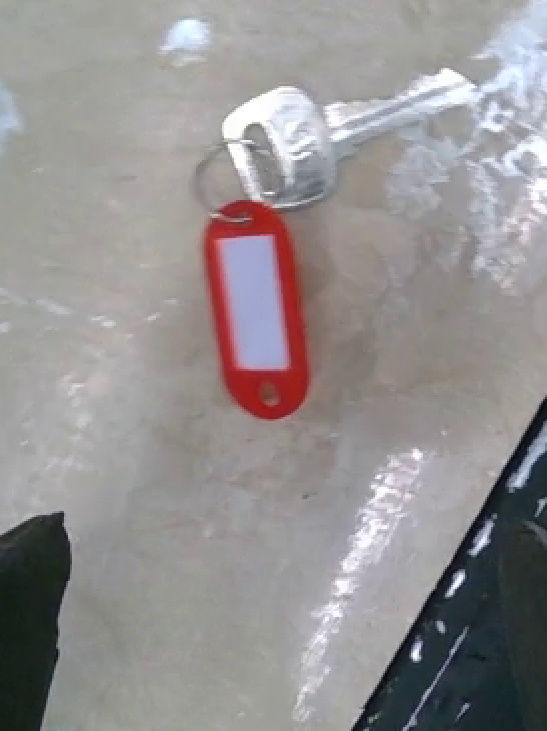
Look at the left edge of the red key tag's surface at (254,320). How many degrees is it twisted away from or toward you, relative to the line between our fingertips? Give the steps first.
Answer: Normal (right, down, forward): [-0.29, 0.23, -0.93]
Line between the fingertips: [1.00, 0.01, -0.05]
Result: 14° away
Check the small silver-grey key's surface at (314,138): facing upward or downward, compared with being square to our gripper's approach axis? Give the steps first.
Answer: Normal (right, down, forward): [-0.03, 0.23, -0.97]
Fingers: [0.04, -0.72, 0.69]
Result: up
